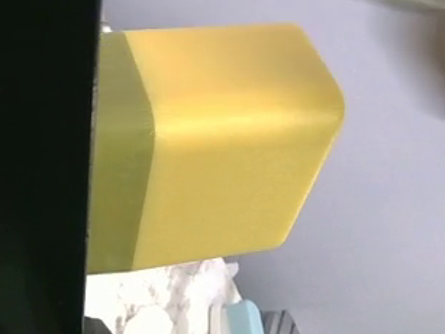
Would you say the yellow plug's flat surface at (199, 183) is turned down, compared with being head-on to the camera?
Yes
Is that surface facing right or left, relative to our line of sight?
Right
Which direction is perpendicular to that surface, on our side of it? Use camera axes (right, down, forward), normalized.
x=0.34, y=0.68, z=-0.65
